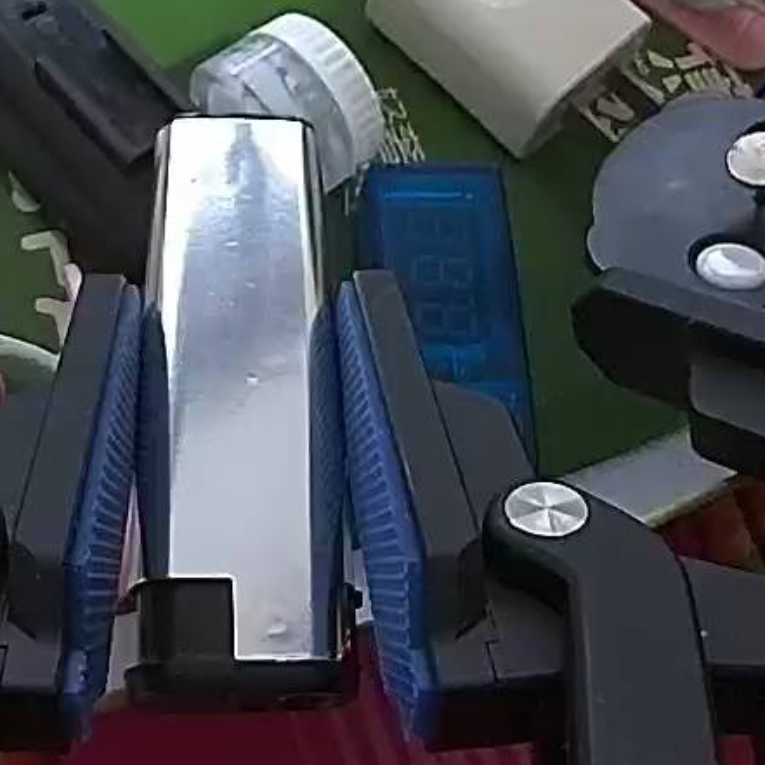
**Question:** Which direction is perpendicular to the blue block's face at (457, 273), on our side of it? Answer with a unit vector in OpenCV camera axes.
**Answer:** (0.19, -0.32, -0.93)

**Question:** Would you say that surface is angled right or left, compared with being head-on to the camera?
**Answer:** Right.

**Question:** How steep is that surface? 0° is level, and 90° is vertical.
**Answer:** 3°.

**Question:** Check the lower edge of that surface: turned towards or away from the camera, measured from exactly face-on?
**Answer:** Towards.

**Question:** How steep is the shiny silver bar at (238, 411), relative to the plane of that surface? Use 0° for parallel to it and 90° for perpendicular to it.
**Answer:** 11°.

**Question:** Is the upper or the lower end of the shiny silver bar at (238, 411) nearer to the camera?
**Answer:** Lower.

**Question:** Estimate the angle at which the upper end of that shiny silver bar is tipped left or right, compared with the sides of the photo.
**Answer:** 1° left.

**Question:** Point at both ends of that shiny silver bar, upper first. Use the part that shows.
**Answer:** (232, 115) and (243, 704)

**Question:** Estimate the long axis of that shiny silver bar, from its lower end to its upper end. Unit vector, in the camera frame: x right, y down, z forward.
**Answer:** (-0.10, -0.86, 0.49)

